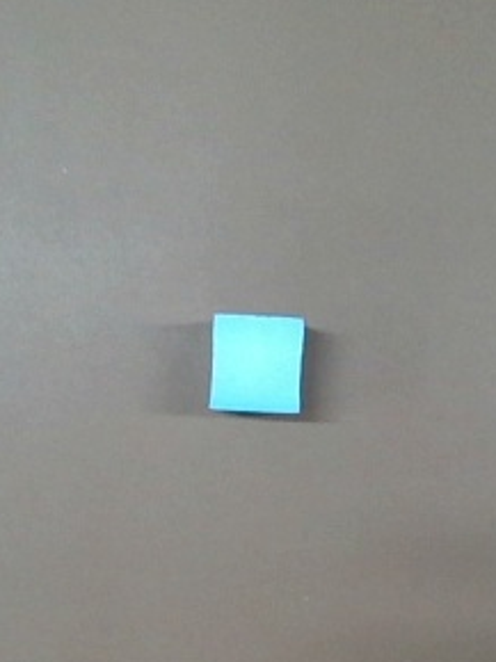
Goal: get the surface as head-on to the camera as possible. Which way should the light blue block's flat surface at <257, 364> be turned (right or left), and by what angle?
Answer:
Turn it left by 2 degrees.
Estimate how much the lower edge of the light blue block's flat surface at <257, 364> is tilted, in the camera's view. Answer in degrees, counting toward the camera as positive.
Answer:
3
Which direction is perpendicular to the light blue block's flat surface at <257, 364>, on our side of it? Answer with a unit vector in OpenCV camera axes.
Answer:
x=0.02, y=-0.08, z=-1.00
